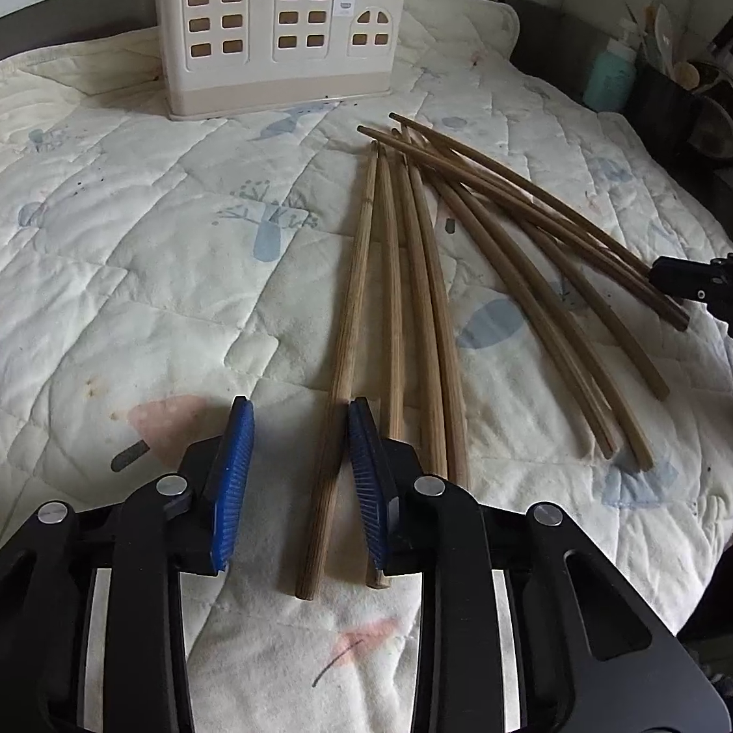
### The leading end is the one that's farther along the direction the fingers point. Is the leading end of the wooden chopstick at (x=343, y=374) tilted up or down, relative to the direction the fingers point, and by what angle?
Up by 37°.

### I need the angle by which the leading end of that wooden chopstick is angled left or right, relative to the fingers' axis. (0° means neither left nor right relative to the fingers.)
Right by 14°.

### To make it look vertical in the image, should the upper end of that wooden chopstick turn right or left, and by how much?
Turn it left by 9°.

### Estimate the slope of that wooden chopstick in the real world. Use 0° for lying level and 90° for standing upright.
1°.

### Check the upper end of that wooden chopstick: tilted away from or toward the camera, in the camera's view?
Away.

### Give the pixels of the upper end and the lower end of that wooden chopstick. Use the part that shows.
(x=372, y=144) and (x=303, y=599)

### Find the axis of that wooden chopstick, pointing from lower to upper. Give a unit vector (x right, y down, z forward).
[0.09, -0.86, 0.51]

